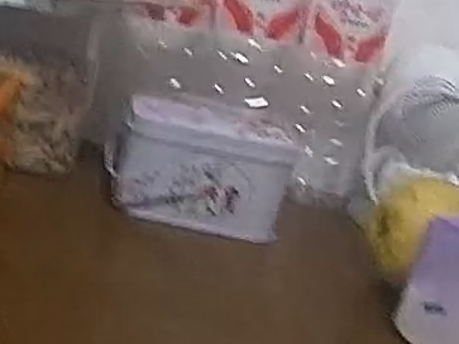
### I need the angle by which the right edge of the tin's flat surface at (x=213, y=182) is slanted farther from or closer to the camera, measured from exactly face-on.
6° farther from the camera.

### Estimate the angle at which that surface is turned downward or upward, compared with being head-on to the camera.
16° downward.

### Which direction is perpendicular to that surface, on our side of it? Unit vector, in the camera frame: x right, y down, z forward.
x=0.12, y=0.27, z=-0.96

